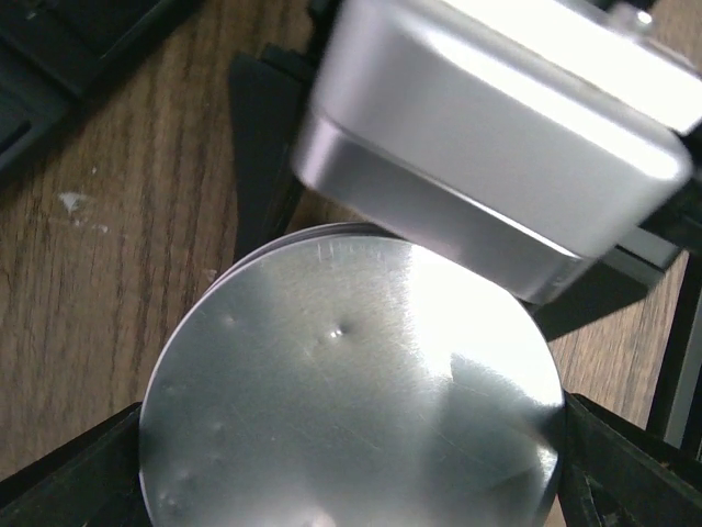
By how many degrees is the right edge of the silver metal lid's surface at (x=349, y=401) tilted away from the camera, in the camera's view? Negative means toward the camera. 0
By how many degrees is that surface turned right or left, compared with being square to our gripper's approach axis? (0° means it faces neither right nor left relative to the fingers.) right by 1 degree
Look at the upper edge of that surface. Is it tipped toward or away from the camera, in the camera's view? toward the camera
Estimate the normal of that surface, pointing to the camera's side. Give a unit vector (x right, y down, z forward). x=0.01, y=0.11, z=-0.99
